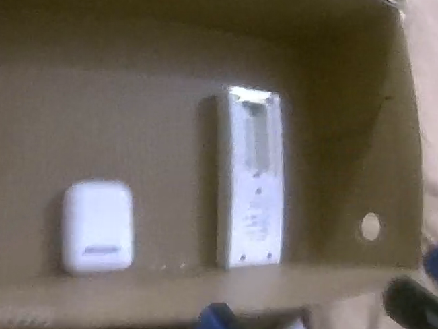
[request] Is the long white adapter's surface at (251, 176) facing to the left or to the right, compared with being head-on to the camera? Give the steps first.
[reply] Normal (right, down, forward): x=0.50, y=-0.11, z=-0.86
Result: To the right
